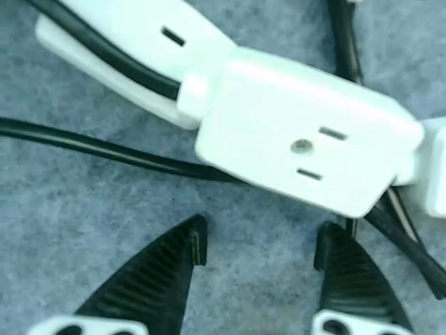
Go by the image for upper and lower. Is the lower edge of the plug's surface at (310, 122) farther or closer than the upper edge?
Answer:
farther
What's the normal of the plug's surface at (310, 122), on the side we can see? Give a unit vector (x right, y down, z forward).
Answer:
x=-0.10, y=0.44, z=-0.89
